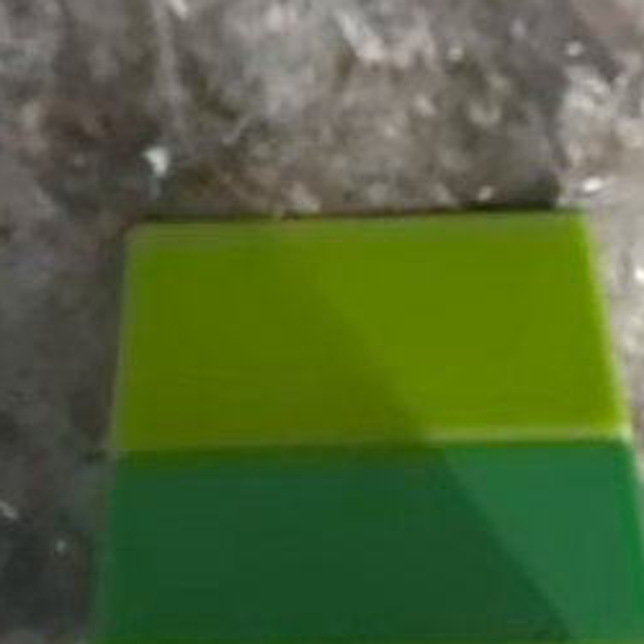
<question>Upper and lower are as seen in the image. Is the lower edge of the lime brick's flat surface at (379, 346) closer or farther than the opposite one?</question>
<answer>closer</answer>
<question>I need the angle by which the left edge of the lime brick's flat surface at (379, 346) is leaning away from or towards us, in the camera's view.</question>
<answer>away by 2°</answer>
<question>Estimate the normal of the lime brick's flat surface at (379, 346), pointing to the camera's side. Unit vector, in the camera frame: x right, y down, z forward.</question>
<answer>x=-0.05, y=-0.66, z=-0.75</answer>
